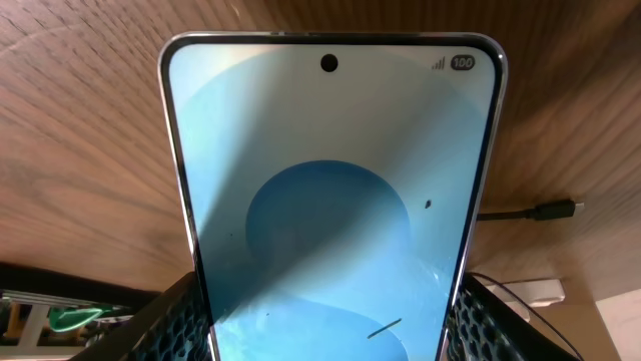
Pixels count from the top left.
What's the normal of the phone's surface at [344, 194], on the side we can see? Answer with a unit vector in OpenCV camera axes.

x=-0.04, y=0.42, z=-0.91

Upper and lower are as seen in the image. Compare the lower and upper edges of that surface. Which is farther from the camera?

Lower

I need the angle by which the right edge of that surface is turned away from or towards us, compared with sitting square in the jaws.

2 degrees towards

